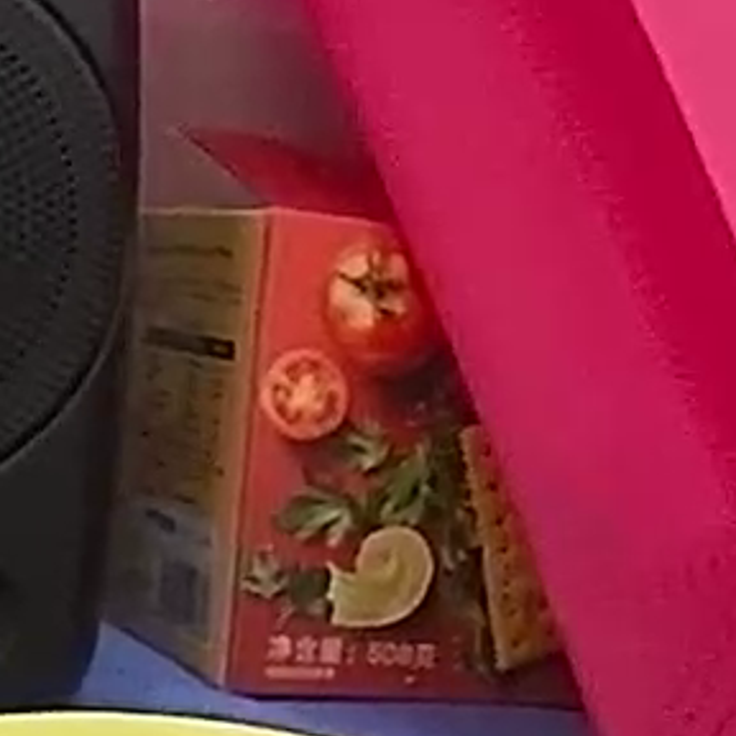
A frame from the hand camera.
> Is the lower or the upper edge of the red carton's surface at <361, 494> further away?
the lower edge
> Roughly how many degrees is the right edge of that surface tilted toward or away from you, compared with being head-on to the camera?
26 degrees away from me
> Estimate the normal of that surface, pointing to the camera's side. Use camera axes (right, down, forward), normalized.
(0.44, 0.11, -0.89)
